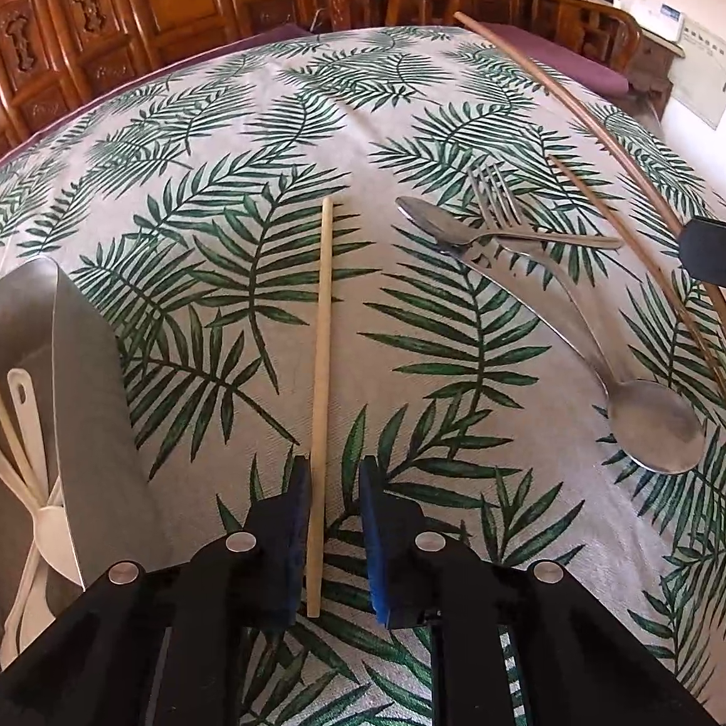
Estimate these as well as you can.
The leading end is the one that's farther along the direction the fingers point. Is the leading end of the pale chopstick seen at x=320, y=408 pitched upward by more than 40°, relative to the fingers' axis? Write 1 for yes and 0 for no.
1
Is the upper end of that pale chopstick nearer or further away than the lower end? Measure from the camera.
Further away
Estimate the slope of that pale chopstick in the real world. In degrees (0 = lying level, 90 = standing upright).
1°
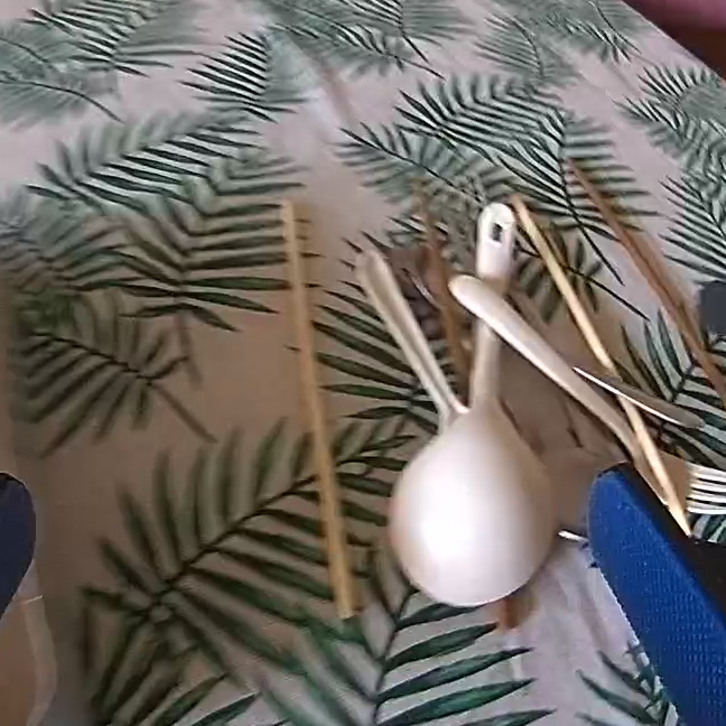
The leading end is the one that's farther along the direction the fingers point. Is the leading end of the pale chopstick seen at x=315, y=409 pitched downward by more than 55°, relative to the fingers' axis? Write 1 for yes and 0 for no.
0
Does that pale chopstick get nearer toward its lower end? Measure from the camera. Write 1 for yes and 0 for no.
1
